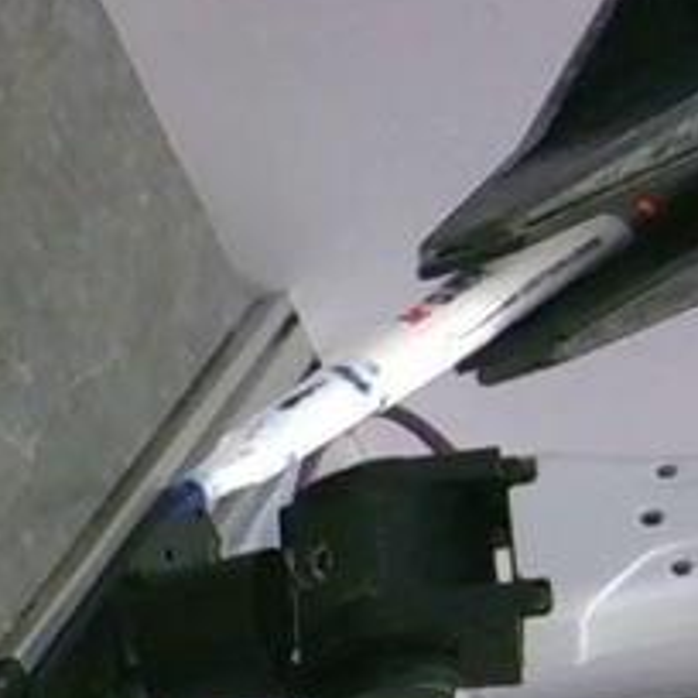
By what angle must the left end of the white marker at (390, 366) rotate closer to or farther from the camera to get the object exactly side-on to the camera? Turn it farther from the camera by 37 degrees.
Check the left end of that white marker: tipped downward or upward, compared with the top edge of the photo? Downward.
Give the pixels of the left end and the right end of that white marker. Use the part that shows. (194, 494) and (619, 217)
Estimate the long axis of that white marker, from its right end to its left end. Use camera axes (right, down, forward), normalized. (-0.66, 0.47, -0.58)
